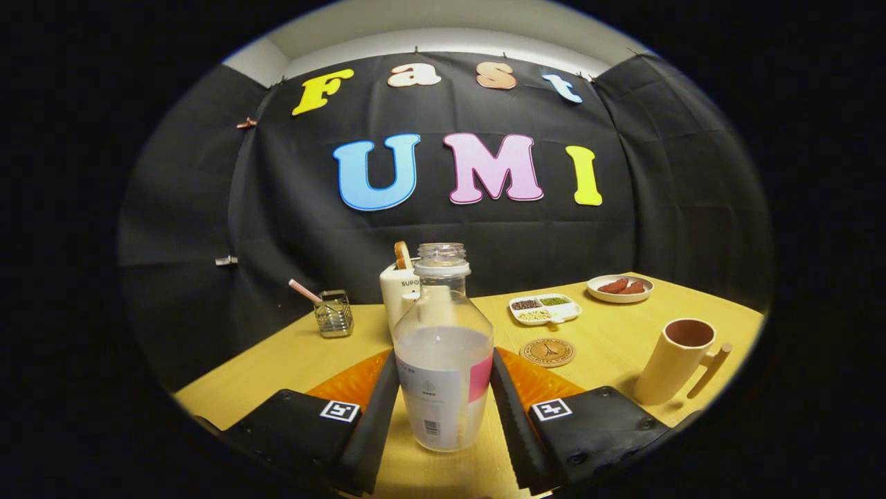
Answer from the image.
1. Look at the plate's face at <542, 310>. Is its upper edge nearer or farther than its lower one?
farther
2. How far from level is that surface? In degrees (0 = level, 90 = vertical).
1°
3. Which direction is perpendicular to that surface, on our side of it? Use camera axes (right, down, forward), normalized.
(-0.10, -0.98, -0.14)
